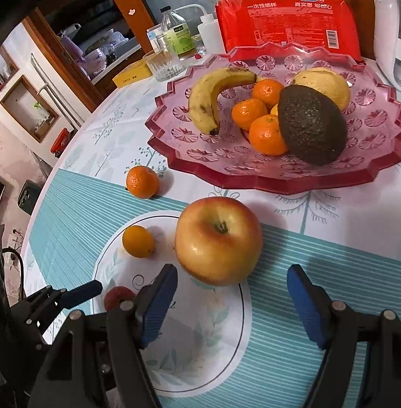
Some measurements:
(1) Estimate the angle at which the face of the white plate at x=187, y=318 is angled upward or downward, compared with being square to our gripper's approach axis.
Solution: Up by 38 degrees.
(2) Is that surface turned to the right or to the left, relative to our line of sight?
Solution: Left.
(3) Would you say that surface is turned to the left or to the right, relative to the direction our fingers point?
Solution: Left.
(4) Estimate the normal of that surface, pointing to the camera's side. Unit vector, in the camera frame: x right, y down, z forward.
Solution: (-0.37, -0.44, -0.82)
